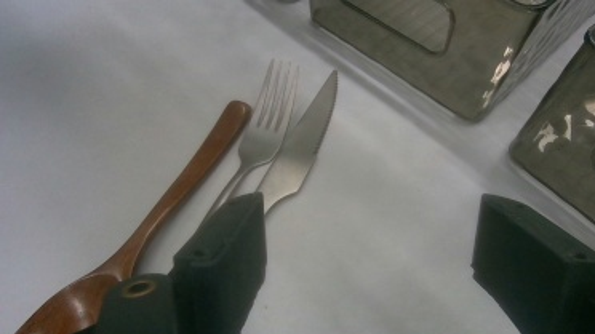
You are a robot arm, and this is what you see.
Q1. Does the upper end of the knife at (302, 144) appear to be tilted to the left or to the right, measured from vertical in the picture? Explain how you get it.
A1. Ends: upper (340, 73); lower (265, 213)
Result: Right.

